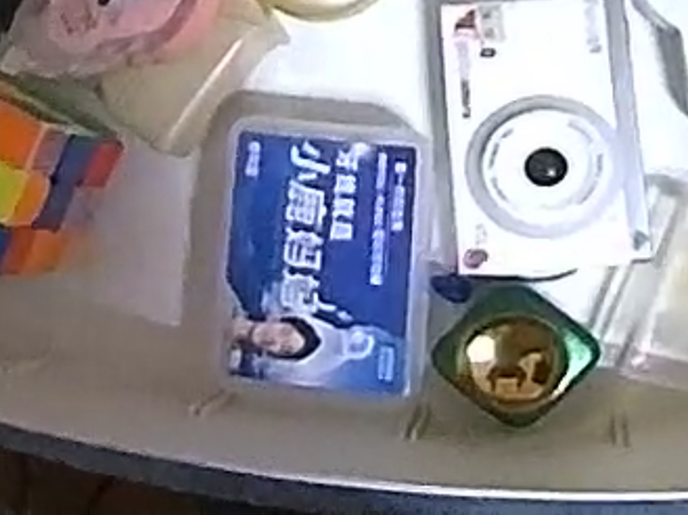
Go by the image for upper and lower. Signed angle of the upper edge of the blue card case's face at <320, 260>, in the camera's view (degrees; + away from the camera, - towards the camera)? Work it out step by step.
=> Normal (right, down, forward): [-0.16, 0.03, -0.99]
Result: -2
